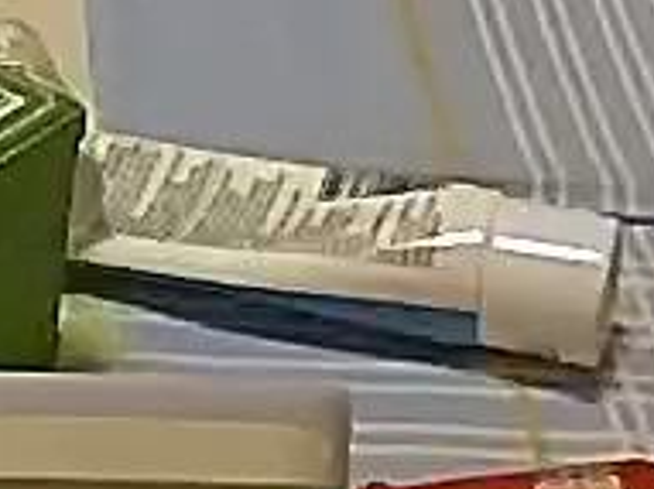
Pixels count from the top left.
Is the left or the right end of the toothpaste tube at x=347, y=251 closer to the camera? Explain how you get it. Ends: right x=618, y=301; left x=74, y=208
Axis, left to right (right, down, forward): (0.95, 0.15, -0.27)
Result: Right.
